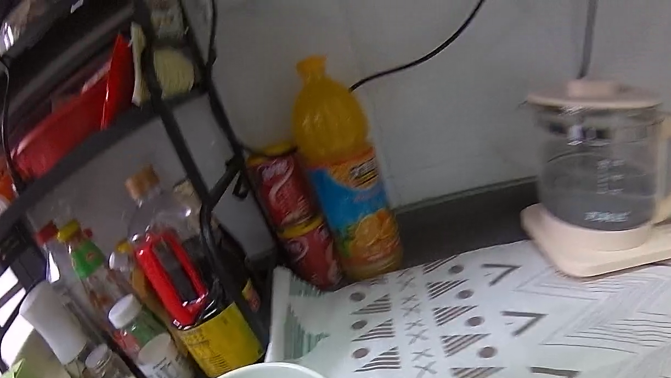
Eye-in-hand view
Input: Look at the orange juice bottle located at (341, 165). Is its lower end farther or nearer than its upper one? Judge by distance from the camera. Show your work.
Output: Ends: lower (376, 275); upper (307, 57)
Axis, upper to lower (right, down, forward): [0.31, 0.92, 0.25]
Result: farther
